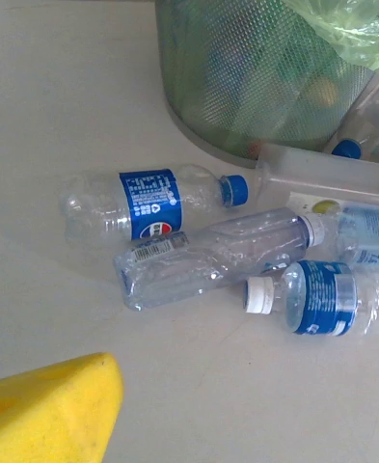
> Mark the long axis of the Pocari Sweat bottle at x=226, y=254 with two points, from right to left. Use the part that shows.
x=322, y=227 and x=119, y=284
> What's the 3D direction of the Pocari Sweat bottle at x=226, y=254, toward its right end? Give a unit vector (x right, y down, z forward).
x=0.95, y=-0.24, z=0.21
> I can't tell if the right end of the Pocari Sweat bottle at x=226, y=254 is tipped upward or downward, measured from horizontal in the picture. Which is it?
upward
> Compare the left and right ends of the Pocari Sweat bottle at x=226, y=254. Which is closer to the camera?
the left end
